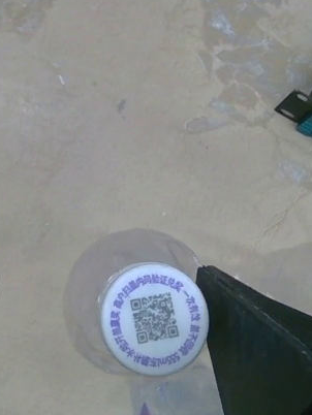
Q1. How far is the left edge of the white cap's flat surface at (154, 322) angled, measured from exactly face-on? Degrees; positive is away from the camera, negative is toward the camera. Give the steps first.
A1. Normal (right, down, forward): x=0.10, y=-0.16, z=-0.98
Result: -5

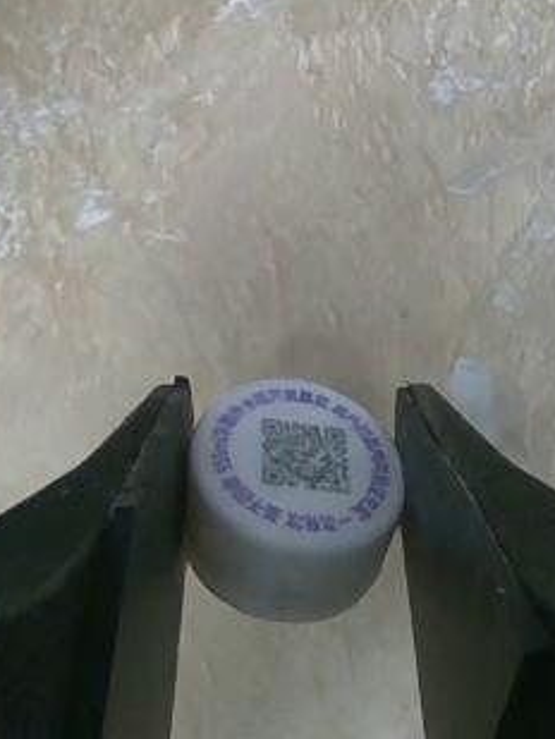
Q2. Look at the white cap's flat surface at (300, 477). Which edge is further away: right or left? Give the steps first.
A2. Normal (right, down, forward): x=0.15, y=-0.66, z=-0.74
Result: right

